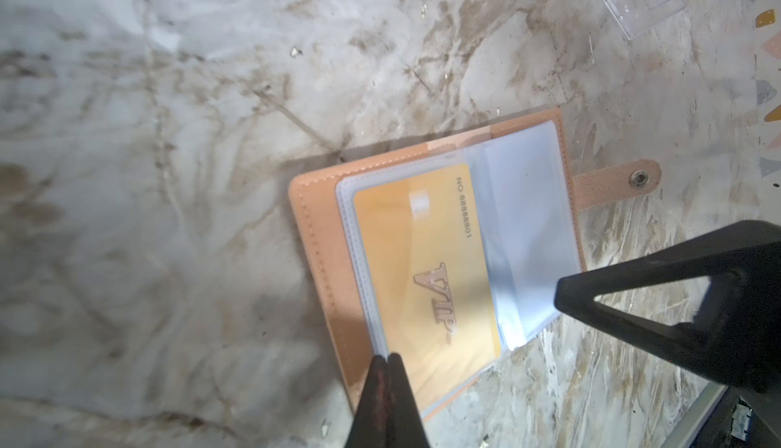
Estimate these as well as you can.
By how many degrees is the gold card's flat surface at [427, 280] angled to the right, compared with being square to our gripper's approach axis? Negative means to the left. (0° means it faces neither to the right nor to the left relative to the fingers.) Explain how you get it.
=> Normal (right, down, forward): [0.47, 0.05, -0.88]
Fingers: [-0.02, -0.48, 0.88]
Result: 30
